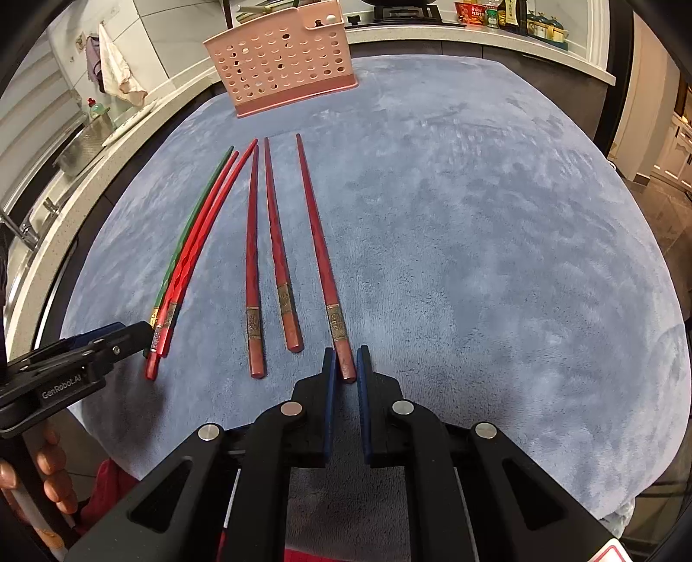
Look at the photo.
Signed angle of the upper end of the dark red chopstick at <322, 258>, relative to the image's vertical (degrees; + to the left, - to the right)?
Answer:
12
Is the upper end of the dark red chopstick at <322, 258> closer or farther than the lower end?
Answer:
farther
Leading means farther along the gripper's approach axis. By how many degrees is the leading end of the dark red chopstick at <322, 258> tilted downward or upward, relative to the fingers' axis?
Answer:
up by 43 degrees
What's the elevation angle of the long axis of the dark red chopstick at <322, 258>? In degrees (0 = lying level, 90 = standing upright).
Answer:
1 degree
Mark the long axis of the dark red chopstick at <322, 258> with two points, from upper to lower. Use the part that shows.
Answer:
<298, 134> and <350, 382>
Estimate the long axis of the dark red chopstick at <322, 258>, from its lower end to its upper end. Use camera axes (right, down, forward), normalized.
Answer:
(-0.21, -0.81, 0.54)
